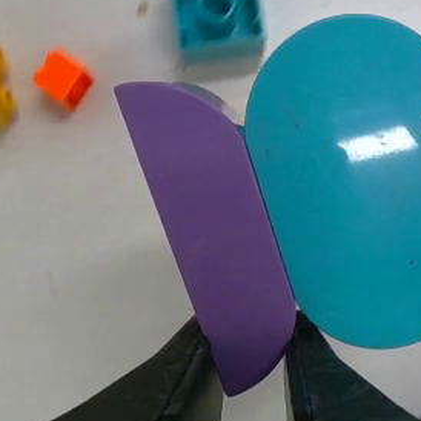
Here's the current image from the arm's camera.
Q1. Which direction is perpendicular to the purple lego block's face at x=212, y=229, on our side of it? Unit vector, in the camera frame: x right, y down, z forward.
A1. (-0.07, 0.26, -0.96)

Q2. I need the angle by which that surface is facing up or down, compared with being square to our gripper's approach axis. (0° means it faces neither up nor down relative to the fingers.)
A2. 31 deg up

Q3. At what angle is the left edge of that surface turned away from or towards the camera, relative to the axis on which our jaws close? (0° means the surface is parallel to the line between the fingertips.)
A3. 2 deg towards

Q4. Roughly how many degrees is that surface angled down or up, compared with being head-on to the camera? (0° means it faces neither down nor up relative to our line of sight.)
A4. 17 deg down

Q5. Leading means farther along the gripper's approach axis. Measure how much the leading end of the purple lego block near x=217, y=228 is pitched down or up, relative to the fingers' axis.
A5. 59 deg up

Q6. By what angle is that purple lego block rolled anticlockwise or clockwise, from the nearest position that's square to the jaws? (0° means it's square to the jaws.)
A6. 19 deg anticlockwise

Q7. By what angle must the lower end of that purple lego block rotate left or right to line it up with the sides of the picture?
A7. turn it 20 deg left

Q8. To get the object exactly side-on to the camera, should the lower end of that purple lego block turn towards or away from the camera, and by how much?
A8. turn it 16 deg towards the camera

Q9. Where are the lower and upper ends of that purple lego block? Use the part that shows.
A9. x=271, y=380 and x=161, y=71

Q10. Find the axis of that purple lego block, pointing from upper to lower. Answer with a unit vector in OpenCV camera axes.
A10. (0.32, 0.92, 0.23)

